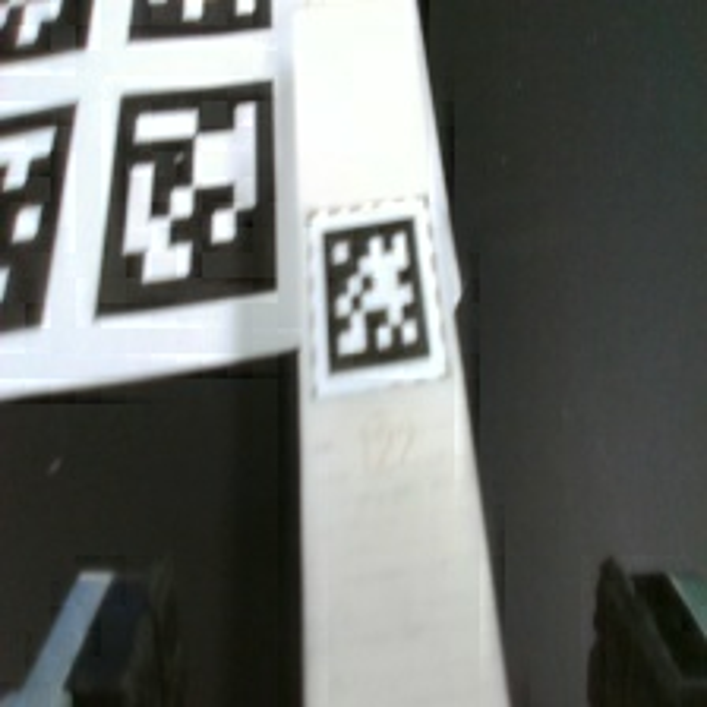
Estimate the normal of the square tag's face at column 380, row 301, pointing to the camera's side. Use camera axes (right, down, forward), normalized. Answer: [0.00, -0.55, -0.83]
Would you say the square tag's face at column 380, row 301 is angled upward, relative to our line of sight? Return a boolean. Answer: True
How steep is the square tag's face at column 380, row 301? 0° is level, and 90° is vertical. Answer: 0°.
